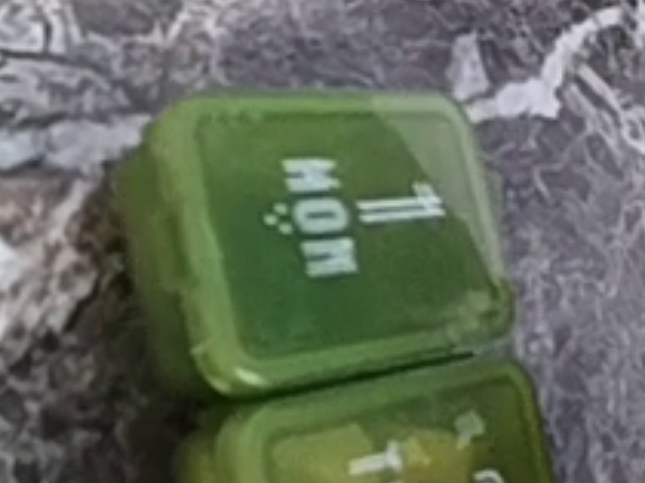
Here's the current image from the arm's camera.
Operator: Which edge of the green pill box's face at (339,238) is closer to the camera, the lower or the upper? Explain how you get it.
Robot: Normal (right, down, forward): (0.61, -0.28, -0.74)
Result: Lower
